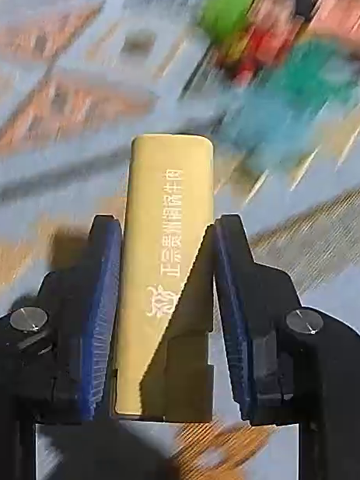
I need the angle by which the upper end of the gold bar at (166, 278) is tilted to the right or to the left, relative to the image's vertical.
Right by 2 deg.
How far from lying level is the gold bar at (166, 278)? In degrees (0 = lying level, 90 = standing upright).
6 deg.
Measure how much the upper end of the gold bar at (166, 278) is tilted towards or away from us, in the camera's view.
Away by 17 deg.
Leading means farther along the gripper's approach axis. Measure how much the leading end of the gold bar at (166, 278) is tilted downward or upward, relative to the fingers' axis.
Up by 38 deg.
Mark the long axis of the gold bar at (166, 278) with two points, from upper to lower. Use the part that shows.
(172, 134) and (159, 421)
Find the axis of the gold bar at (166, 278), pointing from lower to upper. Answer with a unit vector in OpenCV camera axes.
x=0.03, y=-0.94, z=0.35
